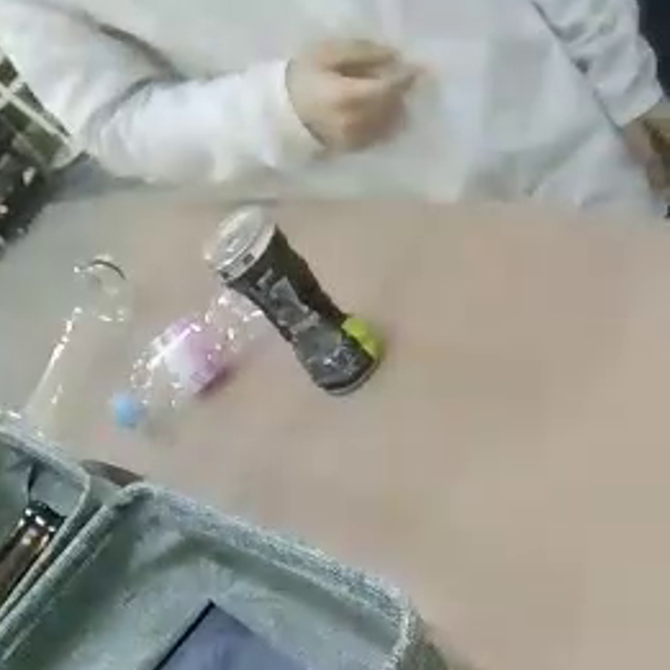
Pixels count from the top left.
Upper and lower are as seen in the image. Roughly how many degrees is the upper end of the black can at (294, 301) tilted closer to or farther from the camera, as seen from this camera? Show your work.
Ends: upper (222, 223); lower (362, 383)
Axis, lower to upper (right, down, forward): [-0.54, -0.64, -0.55]
Result: closer to the camera by 31 degrees
